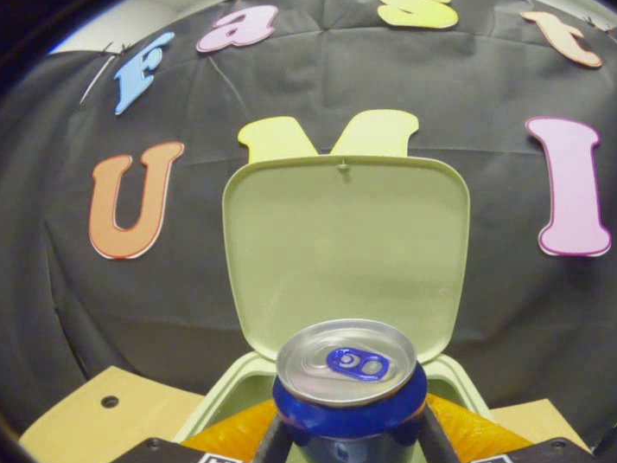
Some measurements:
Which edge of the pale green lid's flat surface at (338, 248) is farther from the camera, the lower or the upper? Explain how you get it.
Normal (right, down, forward): x=-0.19, y=0.13, z=-0.97
Result: Lower
